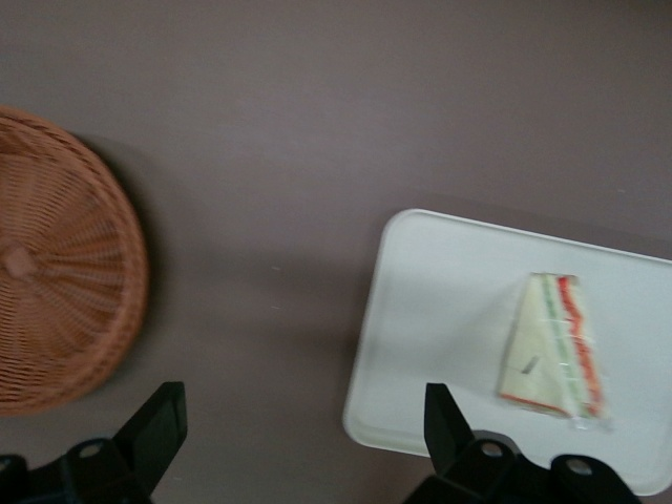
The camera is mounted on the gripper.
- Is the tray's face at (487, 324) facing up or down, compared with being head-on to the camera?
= Down.
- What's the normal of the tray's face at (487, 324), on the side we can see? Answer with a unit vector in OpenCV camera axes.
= (0.00, 0.12, -0.99)
